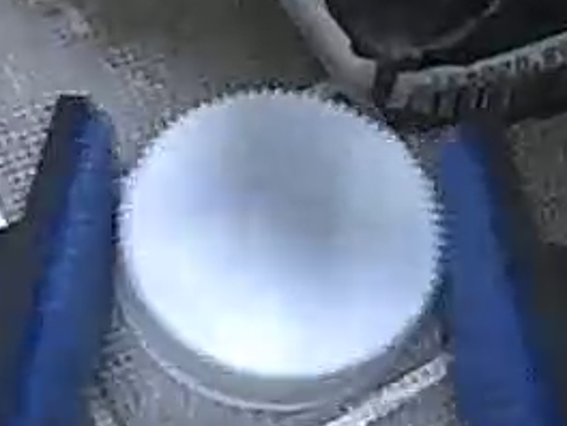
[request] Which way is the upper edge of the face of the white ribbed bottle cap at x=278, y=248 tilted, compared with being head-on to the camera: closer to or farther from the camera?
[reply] farther from the camera
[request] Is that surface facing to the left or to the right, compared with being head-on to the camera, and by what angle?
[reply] to the right by 3°
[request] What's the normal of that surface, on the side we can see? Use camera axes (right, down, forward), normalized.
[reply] [0.05, -0.29, -0.96]
